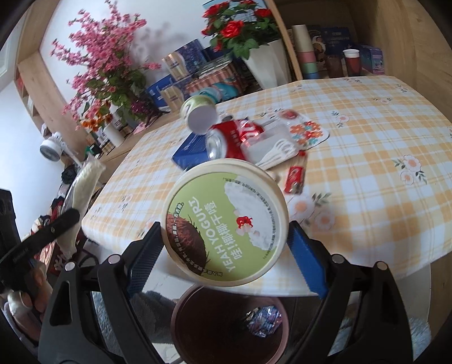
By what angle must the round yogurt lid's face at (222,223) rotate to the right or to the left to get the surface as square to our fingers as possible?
turn it 8 deg right
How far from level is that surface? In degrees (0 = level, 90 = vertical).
48 deg
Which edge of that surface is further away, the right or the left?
left
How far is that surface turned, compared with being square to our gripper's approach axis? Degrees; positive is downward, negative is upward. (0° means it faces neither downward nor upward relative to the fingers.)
-14
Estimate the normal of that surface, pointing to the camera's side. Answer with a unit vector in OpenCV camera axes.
[-0.14, 0.03, -0.99]
